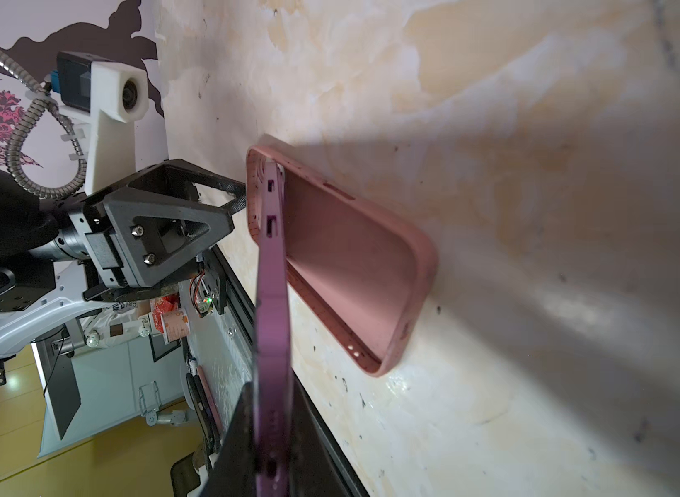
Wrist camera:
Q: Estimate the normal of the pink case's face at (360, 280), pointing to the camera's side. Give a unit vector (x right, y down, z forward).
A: (-0.75, 0.24, -0.61)
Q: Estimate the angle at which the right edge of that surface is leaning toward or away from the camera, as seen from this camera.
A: 48° toward the camera
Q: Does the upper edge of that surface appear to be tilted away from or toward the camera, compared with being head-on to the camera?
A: Toward the camera
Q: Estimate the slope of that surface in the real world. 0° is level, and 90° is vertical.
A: 2°
